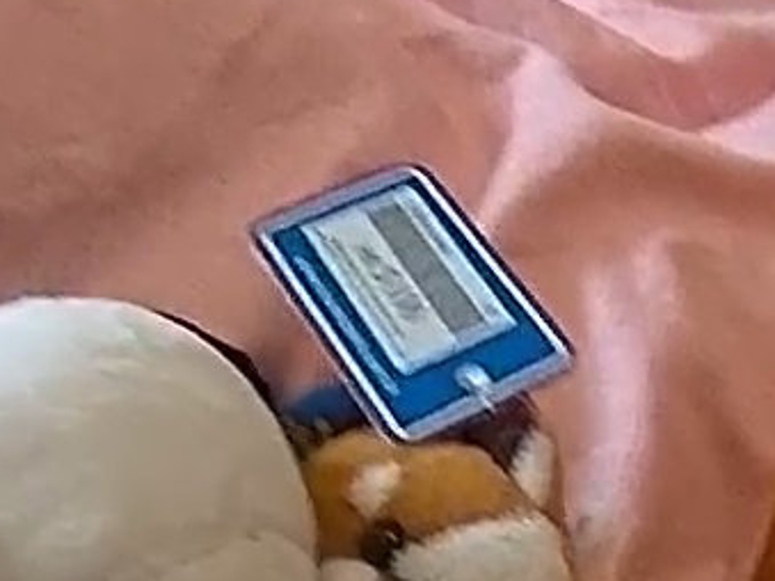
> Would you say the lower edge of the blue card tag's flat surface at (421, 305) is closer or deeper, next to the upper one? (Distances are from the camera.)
Closer.
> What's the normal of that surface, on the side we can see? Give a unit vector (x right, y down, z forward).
[-0.06, -0.63, -0.78]
